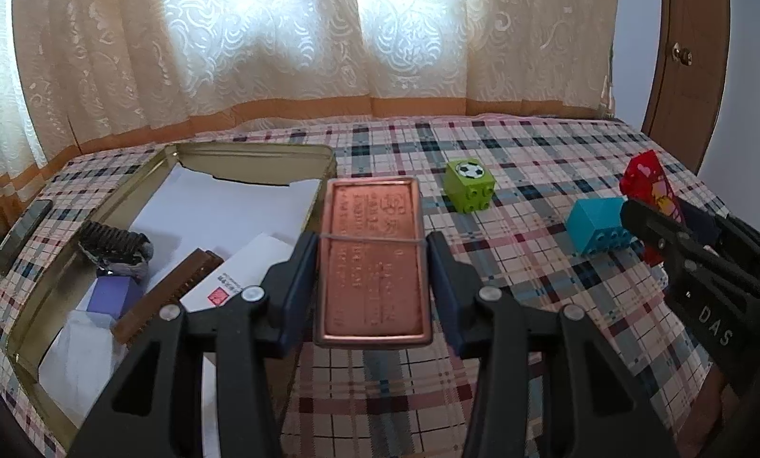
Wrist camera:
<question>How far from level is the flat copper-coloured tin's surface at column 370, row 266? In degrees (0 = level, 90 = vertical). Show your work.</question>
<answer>Normal (right, down, forward): [-0.01, -0.47, -0.88]
Up: [0.00, -0.71, -0.70]
Result: 18 degrees</answer>
